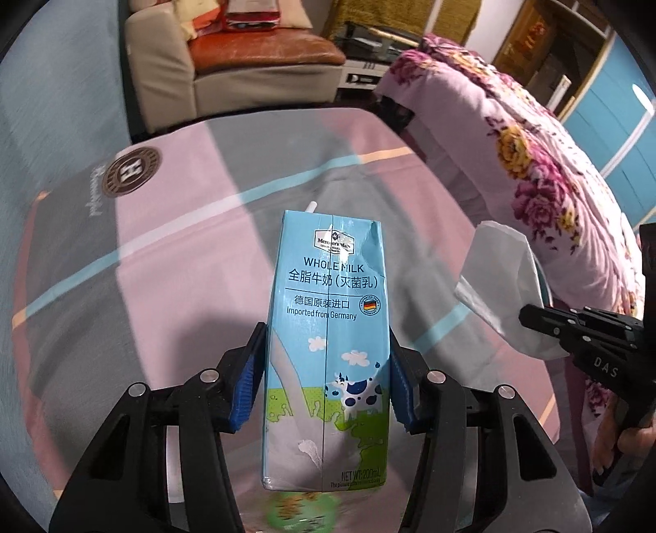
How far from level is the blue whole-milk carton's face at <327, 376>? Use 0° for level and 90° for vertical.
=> 2 degrees
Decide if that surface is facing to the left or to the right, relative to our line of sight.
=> to the right
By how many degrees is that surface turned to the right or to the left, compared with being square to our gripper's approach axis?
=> 11 degrees to the right
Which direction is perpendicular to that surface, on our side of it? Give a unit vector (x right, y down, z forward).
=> (0.18, -0.41, -0.90)
